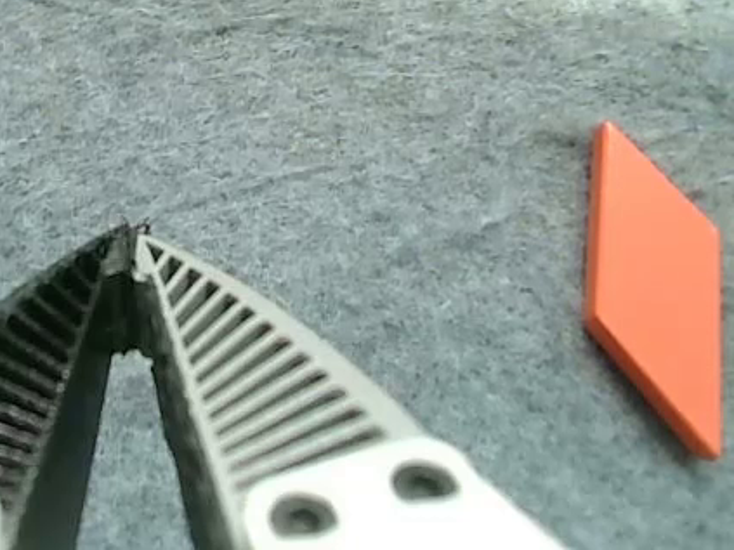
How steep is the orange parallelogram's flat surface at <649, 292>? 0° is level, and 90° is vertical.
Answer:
2°
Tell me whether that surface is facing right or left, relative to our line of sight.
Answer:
right
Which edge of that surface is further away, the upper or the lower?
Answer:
upper
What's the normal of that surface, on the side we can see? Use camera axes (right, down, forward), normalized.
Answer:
(0.09, -0.23, -0.97)
